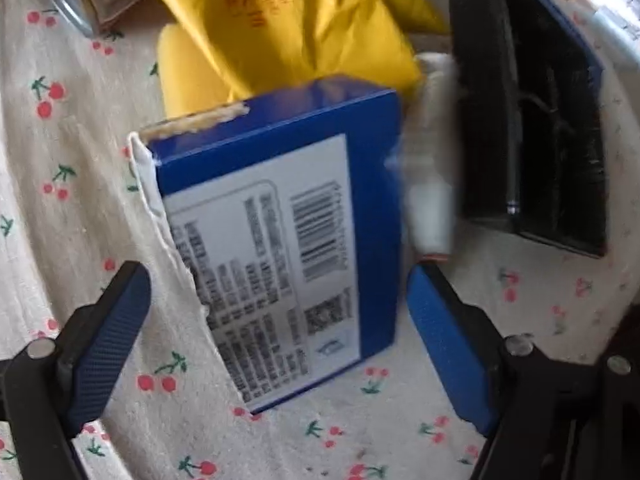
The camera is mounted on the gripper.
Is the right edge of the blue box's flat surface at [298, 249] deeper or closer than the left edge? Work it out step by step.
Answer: Normal (right, down, forward): (0.48, 0.52, -0.71)
Result: Deeper
